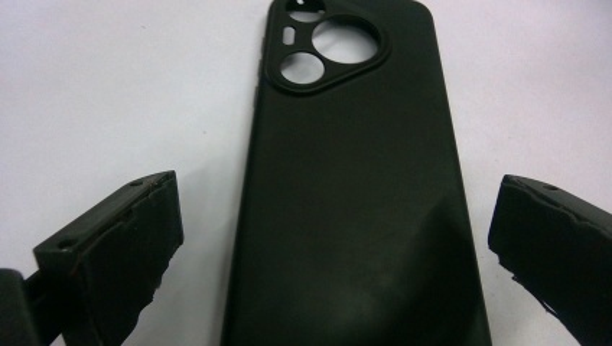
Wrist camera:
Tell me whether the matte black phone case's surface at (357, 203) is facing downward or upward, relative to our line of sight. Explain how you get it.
Normal (right, down, forward): x=0.03, y=-0.41, z=-0.91
Result: Up.

